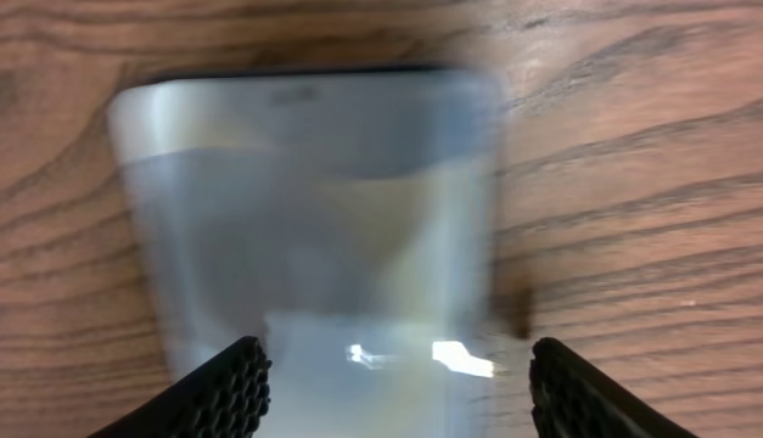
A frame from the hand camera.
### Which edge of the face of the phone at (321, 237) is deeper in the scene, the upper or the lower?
Lower

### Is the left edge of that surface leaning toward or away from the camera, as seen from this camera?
Away

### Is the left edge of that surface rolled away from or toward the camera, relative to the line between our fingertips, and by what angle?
Away by 3 degrees

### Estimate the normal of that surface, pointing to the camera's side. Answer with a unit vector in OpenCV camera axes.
x=-0.08, y=0.30, z=-0.95

